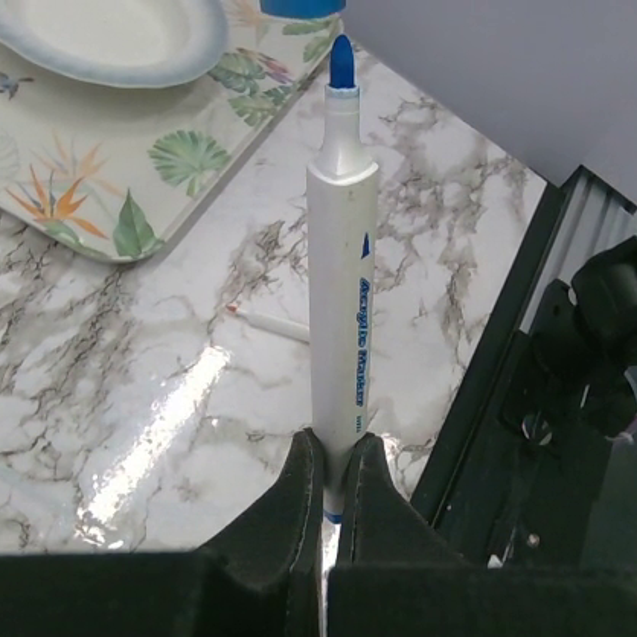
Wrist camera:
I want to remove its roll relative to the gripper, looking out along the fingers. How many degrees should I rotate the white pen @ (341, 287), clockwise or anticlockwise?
turn it 2 degrees anticlockwise
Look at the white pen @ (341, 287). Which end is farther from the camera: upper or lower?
lower
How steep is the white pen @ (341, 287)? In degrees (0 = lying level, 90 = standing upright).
60 degrees
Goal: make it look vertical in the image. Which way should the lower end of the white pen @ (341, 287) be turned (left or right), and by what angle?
0 degrees
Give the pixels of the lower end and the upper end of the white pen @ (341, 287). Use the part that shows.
(339, 514) and (343, 35)
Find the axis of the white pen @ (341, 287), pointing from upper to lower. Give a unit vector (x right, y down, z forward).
(0.02, 0.82, 0.57)
